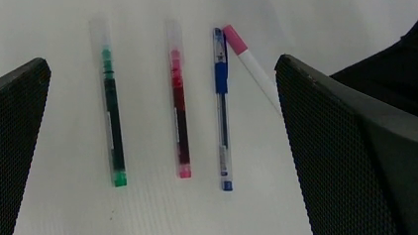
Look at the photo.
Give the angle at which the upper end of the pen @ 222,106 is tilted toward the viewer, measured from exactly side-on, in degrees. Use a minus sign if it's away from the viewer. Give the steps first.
Ends: upper 218,28; lower 226,190
Axis, lower to upper (right, down, forward): [-0.02, -0.99, 0.14]
Result: -10
